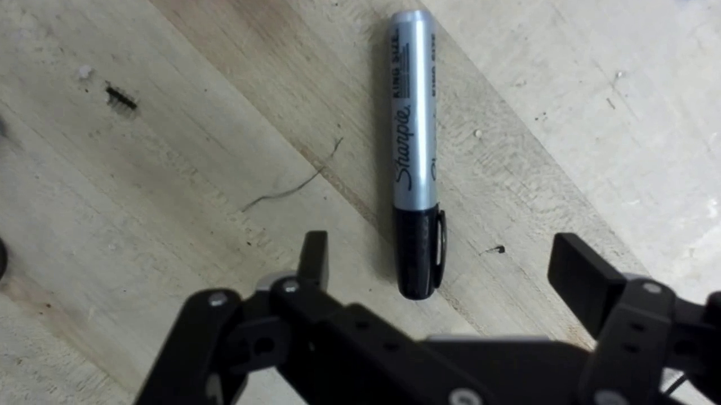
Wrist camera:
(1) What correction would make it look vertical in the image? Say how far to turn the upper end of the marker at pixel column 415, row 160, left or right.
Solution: Turn it 3° right
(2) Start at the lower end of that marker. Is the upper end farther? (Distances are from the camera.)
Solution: No
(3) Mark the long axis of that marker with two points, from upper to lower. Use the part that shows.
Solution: column 408, row 10 and column 422, row 299
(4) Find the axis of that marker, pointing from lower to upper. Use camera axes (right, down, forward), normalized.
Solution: (-0.08, -0.96, -0.27)
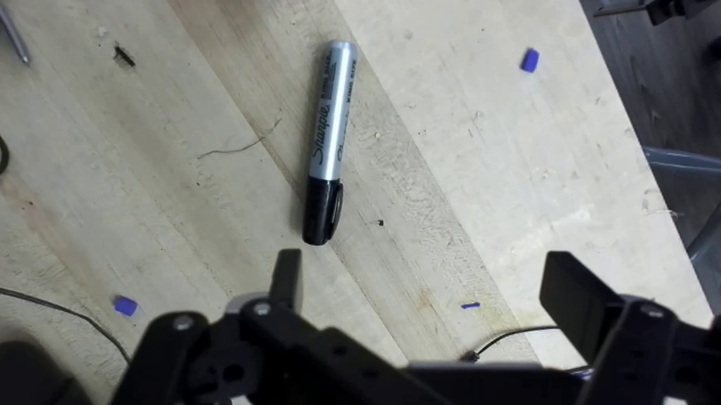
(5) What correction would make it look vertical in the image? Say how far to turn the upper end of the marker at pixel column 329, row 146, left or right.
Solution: Turn it 6° left
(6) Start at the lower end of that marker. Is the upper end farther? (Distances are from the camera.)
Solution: No
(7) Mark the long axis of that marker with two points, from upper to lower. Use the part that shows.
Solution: column 340, row 40 and column 319, row 245
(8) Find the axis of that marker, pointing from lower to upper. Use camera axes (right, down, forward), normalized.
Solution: (0.12, -0.96, -0.25)
